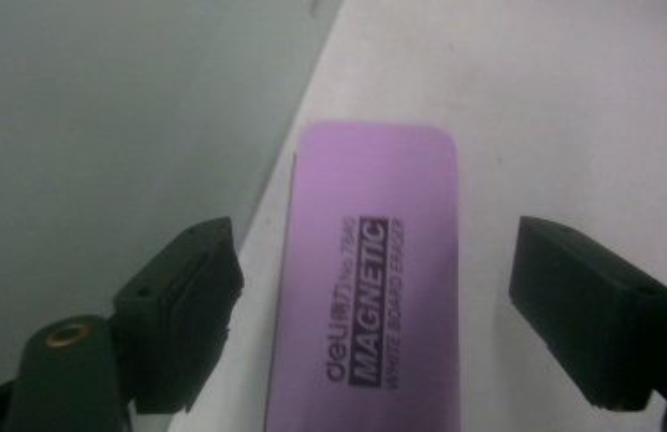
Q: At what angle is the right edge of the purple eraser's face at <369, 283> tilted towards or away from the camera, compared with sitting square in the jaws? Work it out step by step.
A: Normal (right, down, forward): x=-0.01, y=-0.29, z=-0.96
Line between the fingertips: x=1.00, y=0.00, z=-0.01
Result: 0 deg
